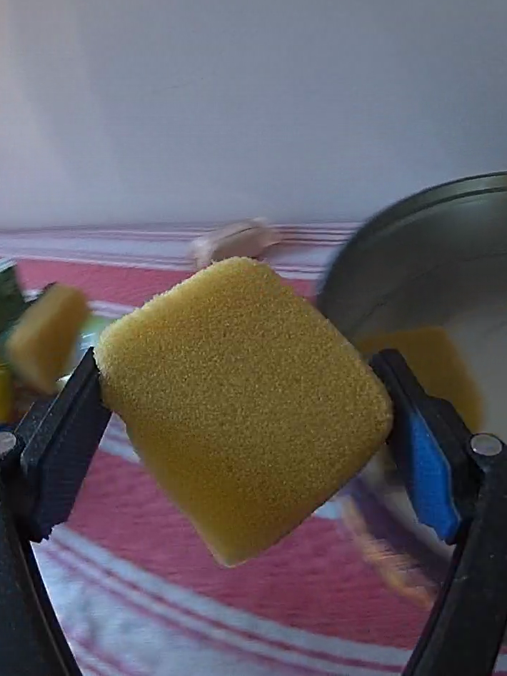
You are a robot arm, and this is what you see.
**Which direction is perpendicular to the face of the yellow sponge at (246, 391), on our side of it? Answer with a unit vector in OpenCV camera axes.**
(-0.01, -0.31, -0.95)

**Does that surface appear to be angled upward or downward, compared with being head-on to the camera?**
up

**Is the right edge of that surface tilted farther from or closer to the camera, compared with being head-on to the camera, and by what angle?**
closer by 1°

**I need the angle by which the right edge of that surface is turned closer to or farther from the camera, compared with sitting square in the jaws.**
closer by 2°

